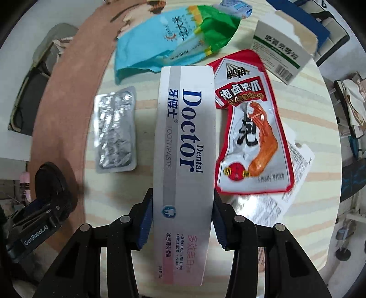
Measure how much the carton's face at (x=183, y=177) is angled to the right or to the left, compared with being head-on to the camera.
4 degrees to the right
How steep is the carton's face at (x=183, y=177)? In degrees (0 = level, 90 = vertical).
11 degrees
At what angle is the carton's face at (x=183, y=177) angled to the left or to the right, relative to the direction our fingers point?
3 degrees to the right
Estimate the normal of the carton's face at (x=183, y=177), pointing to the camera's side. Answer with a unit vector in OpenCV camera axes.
(0.07, -0.08, -0.99)
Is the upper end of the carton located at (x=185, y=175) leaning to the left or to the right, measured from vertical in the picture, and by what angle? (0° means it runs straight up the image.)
4 degrees to the right
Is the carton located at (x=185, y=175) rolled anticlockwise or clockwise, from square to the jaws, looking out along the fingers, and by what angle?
4 degrees clockwise
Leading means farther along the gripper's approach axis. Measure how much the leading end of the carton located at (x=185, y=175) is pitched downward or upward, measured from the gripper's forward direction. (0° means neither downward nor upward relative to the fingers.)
73 degrees upward
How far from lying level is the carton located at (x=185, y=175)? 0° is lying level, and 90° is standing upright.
3 degrees
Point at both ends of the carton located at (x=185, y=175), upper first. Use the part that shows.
(x=191, y=64) and (x=177, y=284)
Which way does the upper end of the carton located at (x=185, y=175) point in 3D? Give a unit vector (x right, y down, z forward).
(0.06, -0.99, 0.09)
